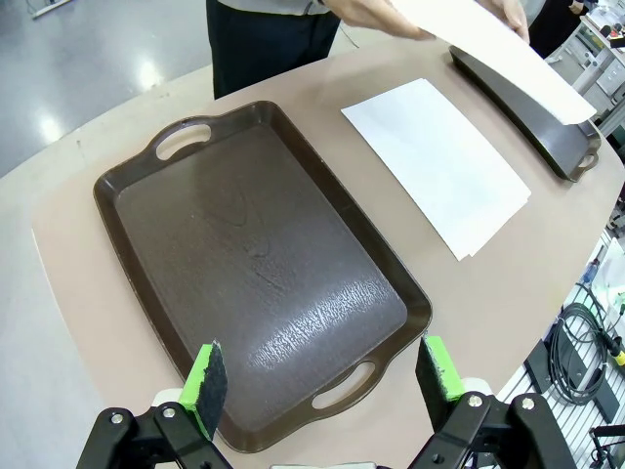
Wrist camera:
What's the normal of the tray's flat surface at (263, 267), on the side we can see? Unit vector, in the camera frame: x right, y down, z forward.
x=0.15, y=-0.38, z=-0.91
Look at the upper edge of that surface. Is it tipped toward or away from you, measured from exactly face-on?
Away from me.
